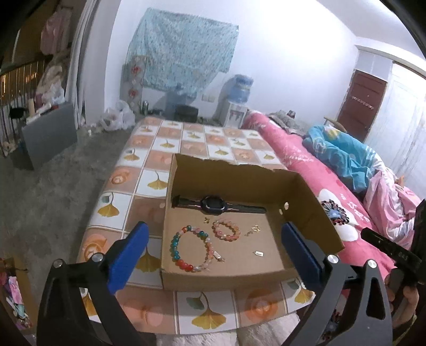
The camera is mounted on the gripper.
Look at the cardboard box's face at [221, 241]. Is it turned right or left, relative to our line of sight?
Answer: Right
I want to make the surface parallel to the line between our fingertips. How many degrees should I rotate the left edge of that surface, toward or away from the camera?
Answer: Turn it 13° away from the camera
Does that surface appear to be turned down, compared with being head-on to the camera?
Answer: No
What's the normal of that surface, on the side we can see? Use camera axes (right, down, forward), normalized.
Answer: (0.24, -0.76, -0.61)
